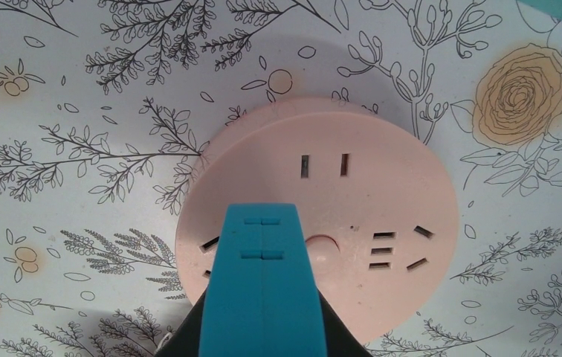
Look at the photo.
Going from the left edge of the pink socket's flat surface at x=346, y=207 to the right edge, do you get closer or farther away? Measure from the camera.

farther away

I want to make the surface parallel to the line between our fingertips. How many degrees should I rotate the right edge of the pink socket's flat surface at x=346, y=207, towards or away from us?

turn it 3° towards us

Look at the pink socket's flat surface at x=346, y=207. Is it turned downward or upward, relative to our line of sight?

down

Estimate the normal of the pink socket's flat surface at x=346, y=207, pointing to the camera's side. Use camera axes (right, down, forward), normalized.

(0.12, 0.41, -0.90)

